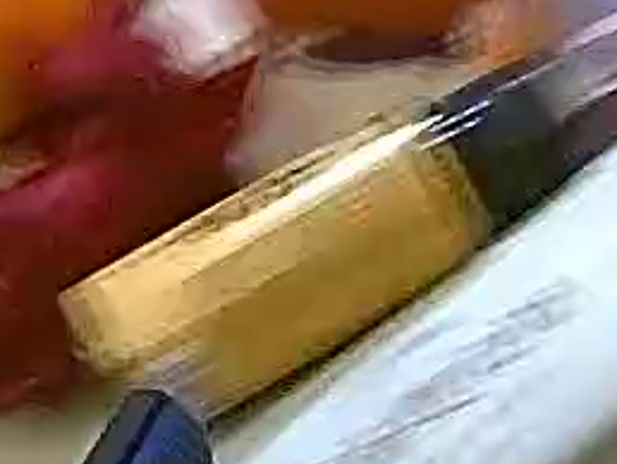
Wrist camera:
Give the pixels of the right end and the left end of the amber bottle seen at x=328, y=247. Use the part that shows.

x=560, y=111 and x=97, y=383

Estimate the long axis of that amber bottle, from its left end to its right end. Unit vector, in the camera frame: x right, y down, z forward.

x=0.86, y=-0.50, z=0.14

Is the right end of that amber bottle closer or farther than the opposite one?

Farther.

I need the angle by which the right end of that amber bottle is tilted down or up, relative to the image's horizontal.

30 deg up.

